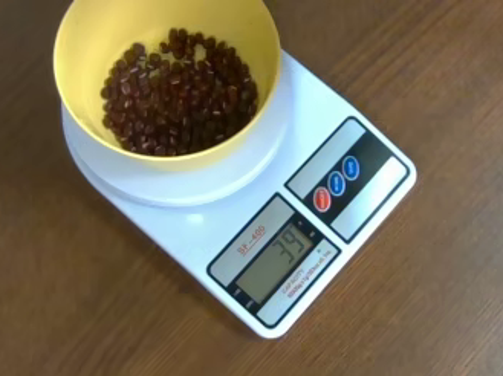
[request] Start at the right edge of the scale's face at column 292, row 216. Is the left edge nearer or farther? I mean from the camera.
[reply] Nearer.
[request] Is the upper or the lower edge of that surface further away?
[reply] Upper.
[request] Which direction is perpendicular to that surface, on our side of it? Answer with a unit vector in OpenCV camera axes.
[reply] [0.09, -0.29, -0.95]
